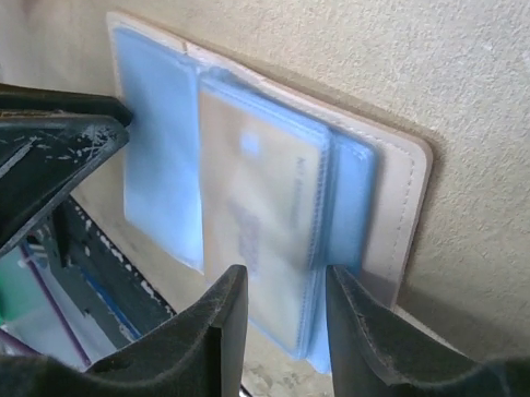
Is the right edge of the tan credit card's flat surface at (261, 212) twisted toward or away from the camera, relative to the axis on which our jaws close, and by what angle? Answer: toward by 45°
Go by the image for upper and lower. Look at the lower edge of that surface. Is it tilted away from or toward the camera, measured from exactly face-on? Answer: away
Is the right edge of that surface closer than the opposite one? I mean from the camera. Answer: yep
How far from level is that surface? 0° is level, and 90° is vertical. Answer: 1°
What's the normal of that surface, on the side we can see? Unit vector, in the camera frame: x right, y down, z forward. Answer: [-0.74, 0.31, -0.59]
